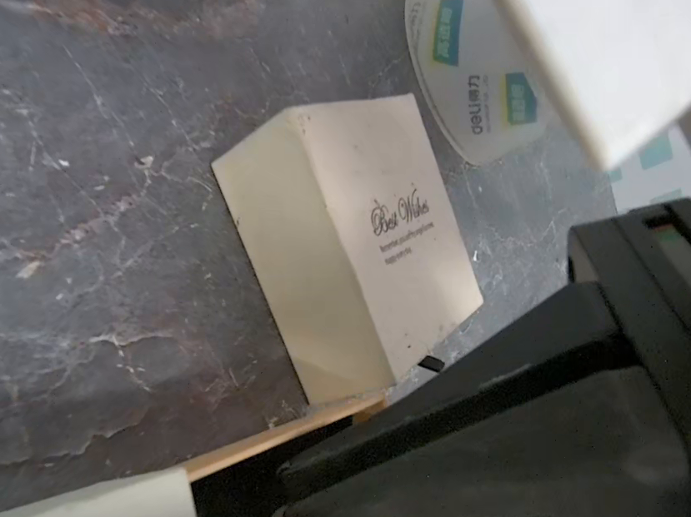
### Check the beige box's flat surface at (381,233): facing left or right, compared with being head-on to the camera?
right

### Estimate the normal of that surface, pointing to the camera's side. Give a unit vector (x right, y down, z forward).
(0.77, -0.31, -0.56)

